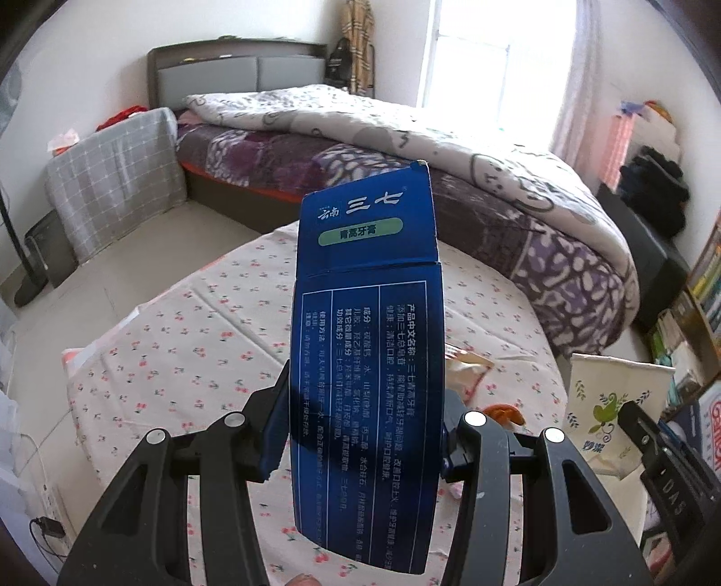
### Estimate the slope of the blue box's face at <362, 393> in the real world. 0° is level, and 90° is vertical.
40°

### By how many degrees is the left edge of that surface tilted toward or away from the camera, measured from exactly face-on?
away by 21°

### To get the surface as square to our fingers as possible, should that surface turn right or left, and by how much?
turn it right by 27°

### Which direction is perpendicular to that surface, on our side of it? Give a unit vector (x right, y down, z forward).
(-0.37, -0.25, -0.90)

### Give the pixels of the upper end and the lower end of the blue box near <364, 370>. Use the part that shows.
<367, 159> and <356, 575>

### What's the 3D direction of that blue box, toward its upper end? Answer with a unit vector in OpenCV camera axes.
(0.02, -0.97, 0.25)

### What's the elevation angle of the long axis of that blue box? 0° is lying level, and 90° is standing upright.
31°

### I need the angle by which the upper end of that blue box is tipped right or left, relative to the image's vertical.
right by 2°

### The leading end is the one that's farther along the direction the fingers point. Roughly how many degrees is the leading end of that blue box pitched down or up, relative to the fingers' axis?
up by 61°

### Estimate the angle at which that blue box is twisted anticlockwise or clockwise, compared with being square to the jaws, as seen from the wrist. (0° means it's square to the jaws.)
clockwise by 2°

